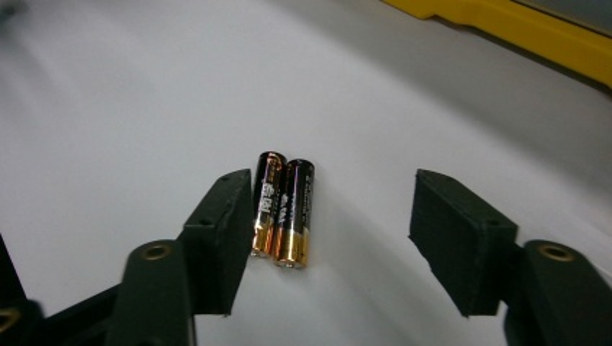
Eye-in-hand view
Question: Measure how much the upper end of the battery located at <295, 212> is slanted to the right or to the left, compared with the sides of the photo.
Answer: 6° right

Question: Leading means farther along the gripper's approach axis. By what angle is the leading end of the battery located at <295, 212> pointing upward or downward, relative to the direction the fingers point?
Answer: 46° up

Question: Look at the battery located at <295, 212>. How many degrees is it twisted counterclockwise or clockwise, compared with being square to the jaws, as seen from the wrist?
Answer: 7° CW

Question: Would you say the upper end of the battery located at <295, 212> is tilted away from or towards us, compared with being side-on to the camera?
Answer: away

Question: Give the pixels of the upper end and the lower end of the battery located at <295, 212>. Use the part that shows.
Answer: <300, 160> and <289, 267>

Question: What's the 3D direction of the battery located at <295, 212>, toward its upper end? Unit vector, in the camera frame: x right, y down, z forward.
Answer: (0.08, -0.89, 0.46)

